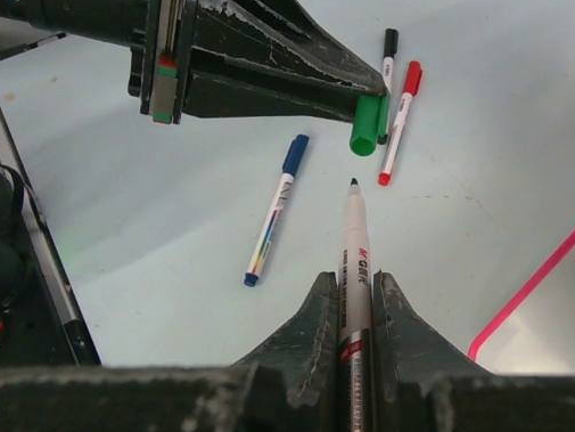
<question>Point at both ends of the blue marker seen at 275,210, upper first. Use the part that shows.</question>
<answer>302,134 and 248,286</answer>
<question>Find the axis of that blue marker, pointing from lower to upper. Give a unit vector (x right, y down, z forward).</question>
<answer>(0.29, -0.84, 0.46)</answer>
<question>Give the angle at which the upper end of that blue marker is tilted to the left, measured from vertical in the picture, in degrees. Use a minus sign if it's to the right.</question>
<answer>-20</answer>
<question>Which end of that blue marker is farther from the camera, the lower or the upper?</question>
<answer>The upper end.</answer>
